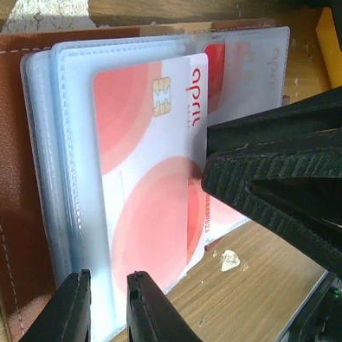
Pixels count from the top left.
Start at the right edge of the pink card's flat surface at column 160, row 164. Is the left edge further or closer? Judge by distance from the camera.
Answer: Closer
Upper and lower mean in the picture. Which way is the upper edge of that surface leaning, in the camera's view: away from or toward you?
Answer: Toward
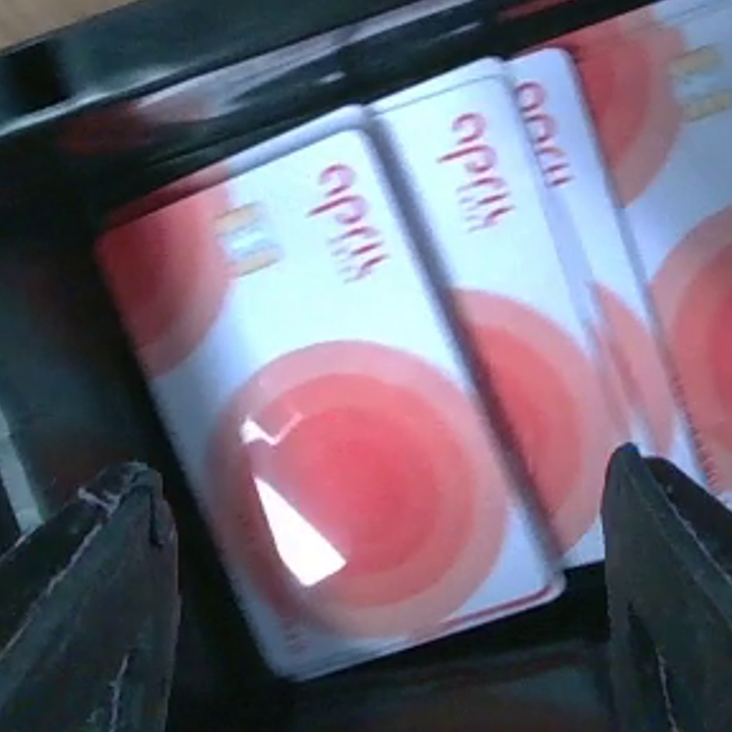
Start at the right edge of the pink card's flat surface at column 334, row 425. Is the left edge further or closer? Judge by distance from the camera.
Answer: Further
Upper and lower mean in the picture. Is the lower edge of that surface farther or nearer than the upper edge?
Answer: Farther
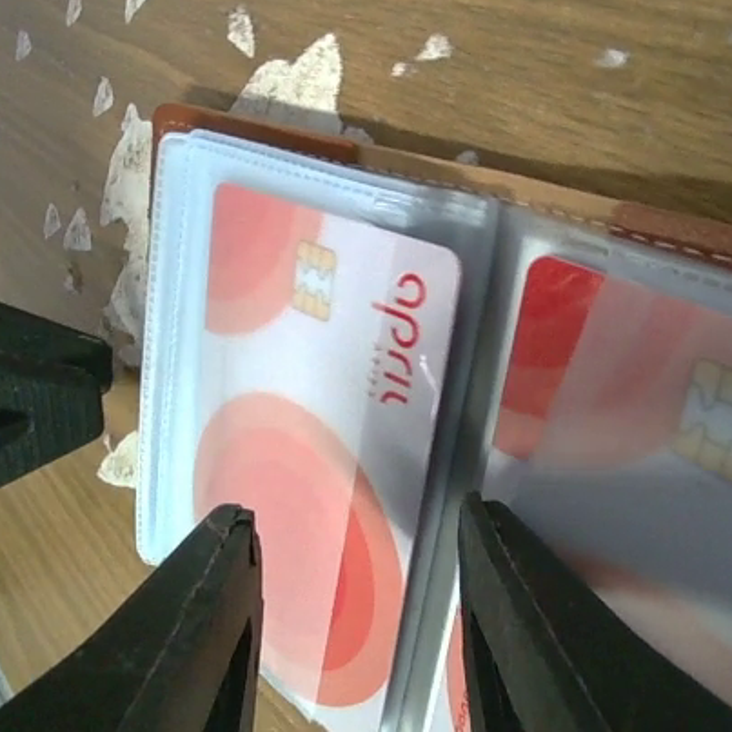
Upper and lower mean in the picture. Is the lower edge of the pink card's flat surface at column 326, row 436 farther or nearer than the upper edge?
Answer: Farther
